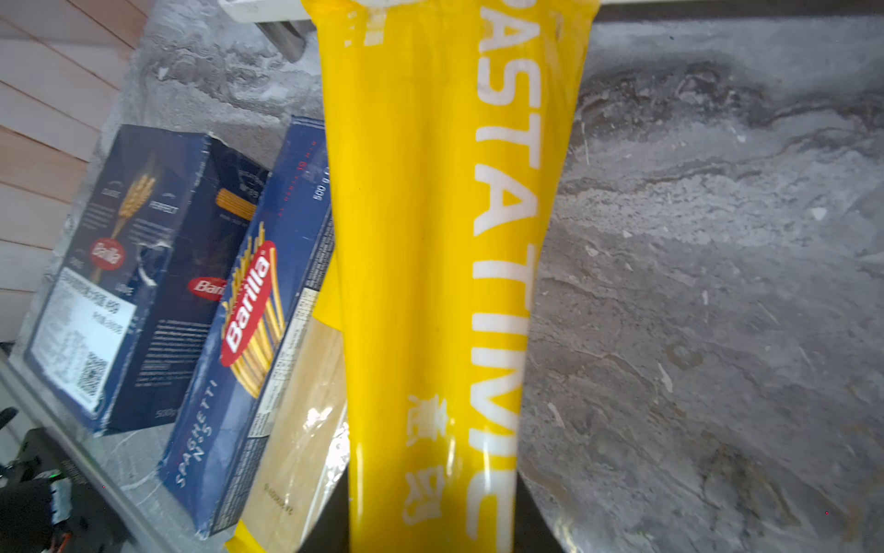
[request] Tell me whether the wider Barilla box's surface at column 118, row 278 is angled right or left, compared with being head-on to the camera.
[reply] left
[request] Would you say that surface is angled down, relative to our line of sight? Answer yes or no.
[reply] no
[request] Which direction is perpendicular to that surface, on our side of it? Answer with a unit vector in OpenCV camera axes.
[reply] [-0.29, -0.23, -0.93]
